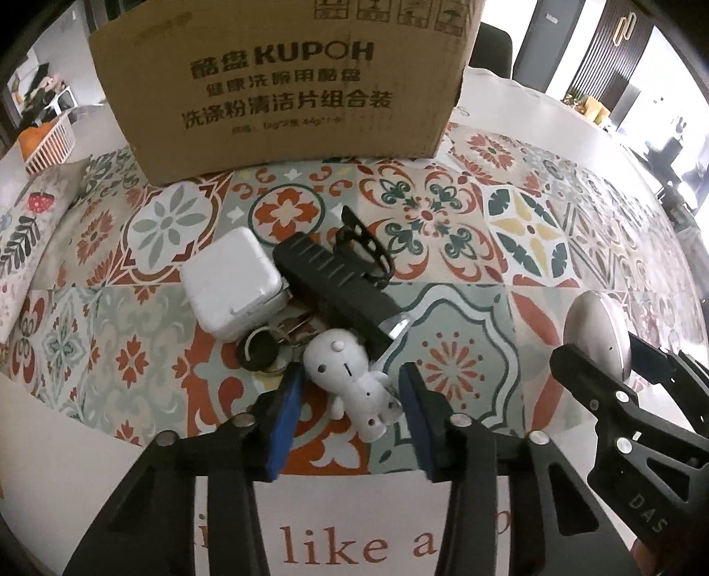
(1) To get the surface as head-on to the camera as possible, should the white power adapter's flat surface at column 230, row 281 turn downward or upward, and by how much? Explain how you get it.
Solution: Normal (right, down, forward): (0.05, -0.39, -0.92)
Result: turn it downward by 26°
